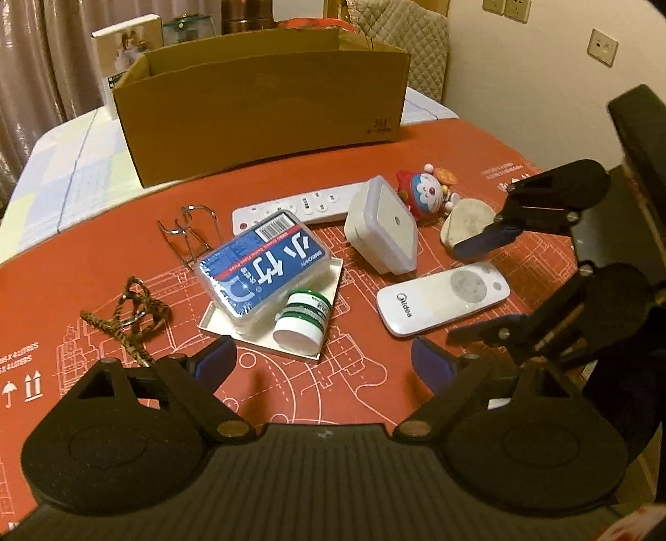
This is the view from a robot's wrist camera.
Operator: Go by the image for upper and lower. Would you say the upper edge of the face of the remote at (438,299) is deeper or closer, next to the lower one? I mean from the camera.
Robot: deeper
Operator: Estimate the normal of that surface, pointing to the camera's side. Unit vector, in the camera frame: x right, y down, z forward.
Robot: (0.06, -0.57, -0.82)
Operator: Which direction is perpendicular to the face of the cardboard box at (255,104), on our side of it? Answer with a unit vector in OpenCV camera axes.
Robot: (0.38, 0.76, -0.53)
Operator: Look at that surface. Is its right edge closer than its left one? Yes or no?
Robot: no
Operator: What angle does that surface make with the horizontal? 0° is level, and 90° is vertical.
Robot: 88 deg
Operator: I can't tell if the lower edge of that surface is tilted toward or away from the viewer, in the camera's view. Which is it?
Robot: away from the viewer
